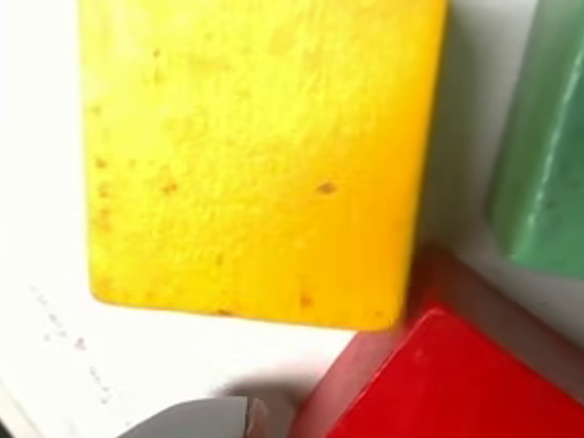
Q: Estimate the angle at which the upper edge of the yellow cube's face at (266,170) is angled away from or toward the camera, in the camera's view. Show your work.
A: Normal (right, down, forward): [-0.11, 0.16, -0.98]
Result: 6 deg toward the camera.
